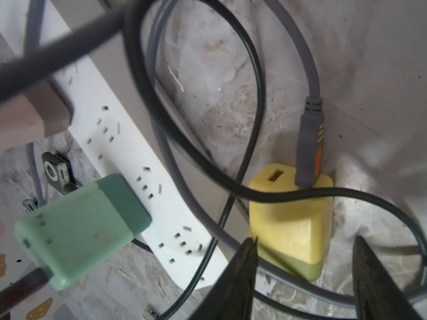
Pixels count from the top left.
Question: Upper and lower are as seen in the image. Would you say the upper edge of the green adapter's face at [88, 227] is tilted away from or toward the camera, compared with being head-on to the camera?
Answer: away

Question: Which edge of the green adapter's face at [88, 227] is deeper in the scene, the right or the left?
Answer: right

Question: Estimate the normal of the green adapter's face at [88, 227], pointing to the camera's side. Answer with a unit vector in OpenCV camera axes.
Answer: x=0.53, y=-0.42, z=-0.74

